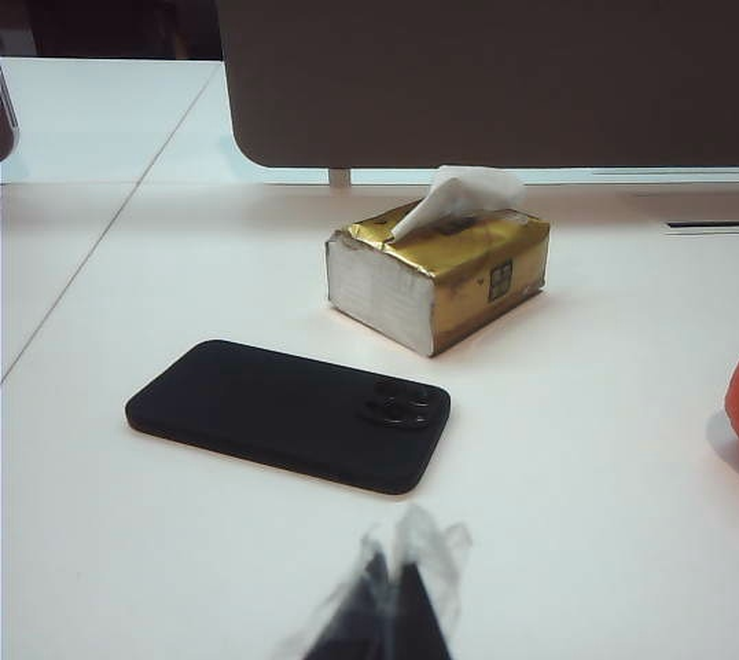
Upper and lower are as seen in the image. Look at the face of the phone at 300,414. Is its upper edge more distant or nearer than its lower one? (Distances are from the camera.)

more distant

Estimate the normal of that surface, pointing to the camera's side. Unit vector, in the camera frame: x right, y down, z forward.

(-0.03, -0.84, -0.54)

